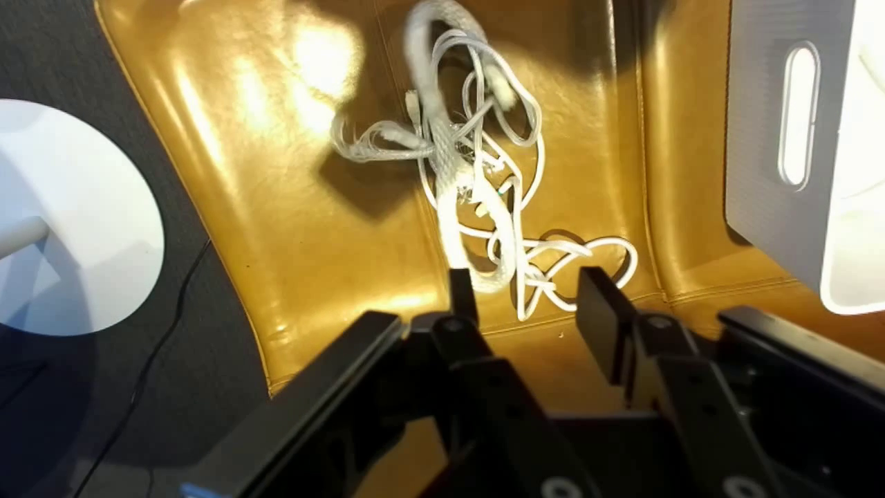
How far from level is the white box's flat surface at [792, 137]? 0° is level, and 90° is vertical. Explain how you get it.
Normal (right, down, forward): (-0.99, 0.15, 0.07)
Up: (0.04, 0.35, -0.93)
Result: 87 degrees.
